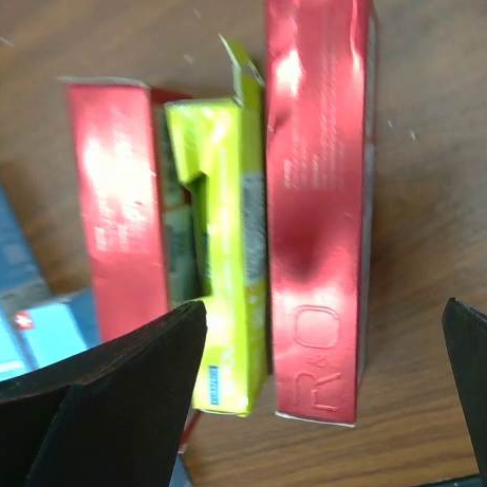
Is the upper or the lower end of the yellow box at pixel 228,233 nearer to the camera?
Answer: Upper
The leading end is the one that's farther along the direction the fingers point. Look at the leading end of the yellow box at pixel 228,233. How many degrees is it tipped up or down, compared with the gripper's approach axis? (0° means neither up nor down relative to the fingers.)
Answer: 56 deg up
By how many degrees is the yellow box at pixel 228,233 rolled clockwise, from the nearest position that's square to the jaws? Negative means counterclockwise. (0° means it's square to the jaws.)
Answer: -1
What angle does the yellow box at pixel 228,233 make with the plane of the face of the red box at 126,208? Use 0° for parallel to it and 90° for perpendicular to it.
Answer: 1 deg
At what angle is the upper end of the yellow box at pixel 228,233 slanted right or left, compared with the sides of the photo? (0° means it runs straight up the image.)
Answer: 5 deg left
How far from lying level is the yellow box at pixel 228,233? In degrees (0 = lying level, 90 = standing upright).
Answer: 1 deg
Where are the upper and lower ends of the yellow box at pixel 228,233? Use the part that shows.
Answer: 213,38 and 244,414
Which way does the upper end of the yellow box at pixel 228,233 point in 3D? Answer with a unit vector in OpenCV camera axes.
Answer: [-0.07, -0.97, -0.23]
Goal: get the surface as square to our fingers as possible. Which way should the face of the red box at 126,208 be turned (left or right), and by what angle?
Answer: Turn it 10 deg right
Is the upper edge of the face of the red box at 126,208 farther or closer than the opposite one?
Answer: Closer
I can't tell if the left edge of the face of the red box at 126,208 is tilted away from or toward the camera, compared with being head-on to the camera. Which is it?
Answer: Away
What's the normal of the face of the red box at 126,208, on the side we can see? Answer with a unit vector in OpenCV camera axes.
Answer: [-0.33, 0.25, -0.91]
